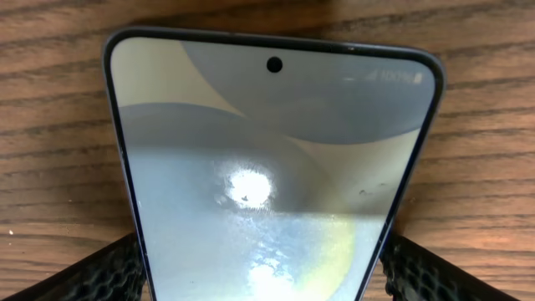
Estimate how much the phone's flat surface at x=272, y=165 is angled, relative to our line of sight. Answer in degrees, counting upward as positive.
-31
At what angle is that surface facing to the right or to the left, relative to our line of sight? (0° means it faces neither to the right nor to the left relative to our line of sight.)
1 deg right.
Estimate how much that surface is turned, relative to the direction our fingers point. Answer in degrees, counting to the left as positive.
0
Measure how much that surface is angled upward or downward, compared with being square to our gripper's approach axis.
2 deg down.
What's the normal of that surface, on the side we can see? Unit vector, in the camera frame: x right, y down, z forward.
x=0.00, y=0.47, z=-0.88
